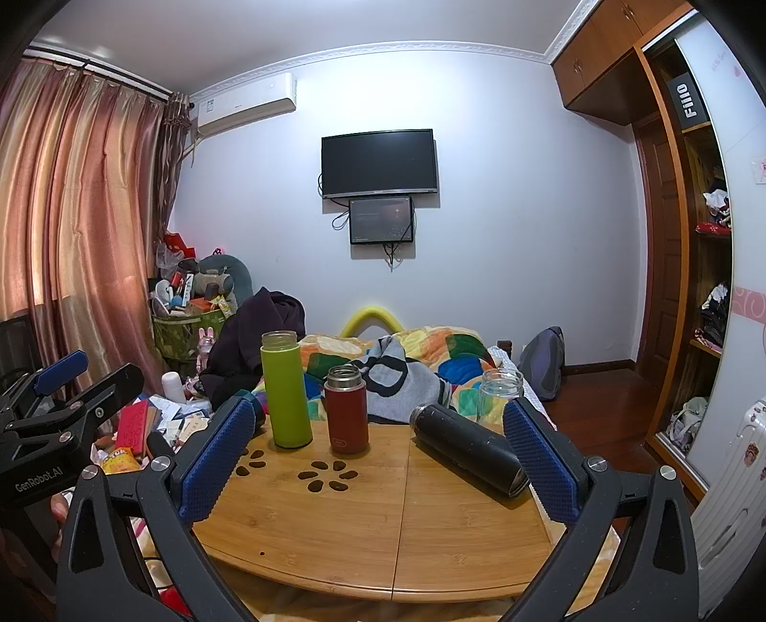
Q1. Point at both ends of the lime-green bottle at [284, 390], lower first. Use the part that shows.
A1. [293, 448] and [278, 331]

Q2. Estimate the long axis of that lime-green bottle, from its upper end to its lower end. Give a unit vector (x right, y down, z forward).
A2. x=0.03, y=0.99, z=0.12

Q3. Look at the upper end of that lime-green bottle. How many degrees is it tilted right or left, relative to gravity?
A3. 0 degrees.

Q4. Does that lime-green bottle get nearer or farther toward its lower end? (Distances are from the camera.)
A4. Farther.

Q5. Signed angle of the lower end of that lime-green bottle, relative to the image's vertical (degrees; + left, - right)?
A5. -7

